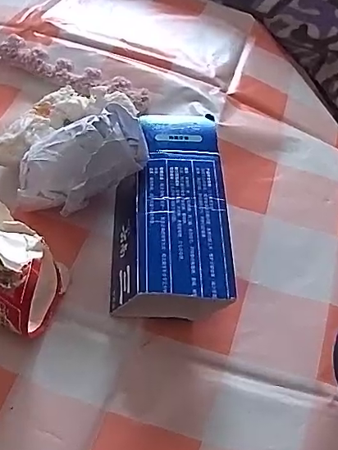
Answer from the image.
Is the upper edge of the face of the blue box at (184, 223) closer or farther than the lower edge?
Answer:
Farther.
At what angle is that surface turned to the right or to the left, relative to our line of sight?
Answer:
6 degrees right.
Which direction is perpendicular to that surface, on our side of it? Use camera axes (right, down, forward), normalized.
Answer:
[0.07, -0.57, -0.82]
